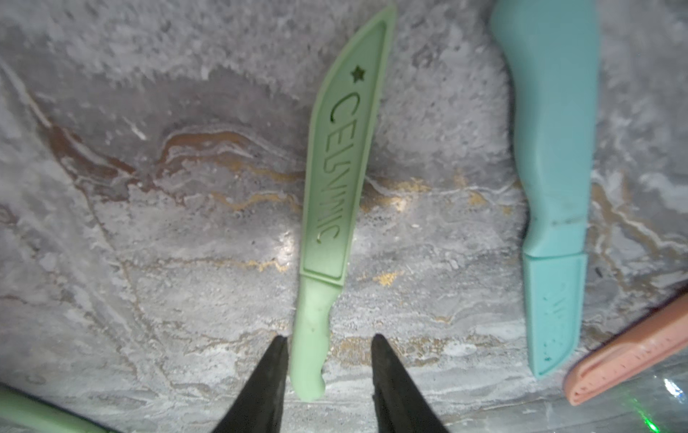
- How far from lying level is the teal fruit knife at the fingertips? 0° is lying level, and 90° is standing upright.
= 0 deg
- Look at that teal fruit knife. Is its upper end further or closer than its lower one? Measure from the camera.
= closer
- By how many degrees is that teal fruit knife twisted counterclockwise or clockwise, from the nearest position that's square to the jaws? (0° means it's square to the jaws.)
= CW by 8 deg
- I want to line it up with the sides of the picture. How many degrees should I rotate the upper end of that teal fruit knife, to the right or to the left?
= turn it left by 9 deg
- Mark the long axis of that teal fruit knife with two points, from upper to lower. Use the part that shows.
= (363,0) and (302,400)
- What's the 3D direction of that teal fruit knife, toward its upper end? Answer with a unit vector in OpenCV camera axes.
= (0.17, -0.85, -0.50)
